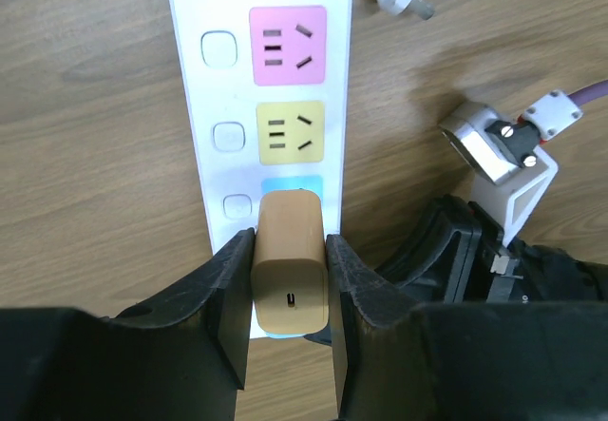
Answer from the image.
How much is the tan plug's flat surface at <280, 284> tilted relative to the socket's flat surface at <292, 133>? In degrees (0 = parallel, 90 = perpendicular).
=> 6 degrees
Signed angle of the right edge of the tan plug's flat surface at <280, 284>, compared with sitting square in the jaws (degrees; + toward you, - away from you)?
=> -3
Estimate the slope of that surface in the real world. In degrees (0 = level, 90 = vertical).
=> 5 degrees
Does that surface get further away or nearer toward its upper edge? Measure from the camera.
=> nearer
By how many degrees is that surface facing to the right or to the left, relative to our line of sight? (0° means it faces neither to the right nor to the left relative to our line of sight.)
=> 0 degrees
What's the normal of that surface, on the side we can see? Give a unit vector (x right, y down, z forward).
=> (0.05, 0.51, -0.86)
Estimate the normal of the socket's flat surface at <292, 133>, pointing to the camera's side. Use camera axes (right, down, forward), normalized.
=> (0.14, 0.55, -0.82)
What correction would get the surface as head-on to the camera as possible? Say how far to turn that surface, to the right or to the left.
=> turn it 7 degrees left
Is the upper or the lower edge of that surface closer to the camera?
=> upper
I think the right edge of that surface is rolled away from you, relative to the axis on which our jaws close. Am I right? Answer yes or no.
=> yes
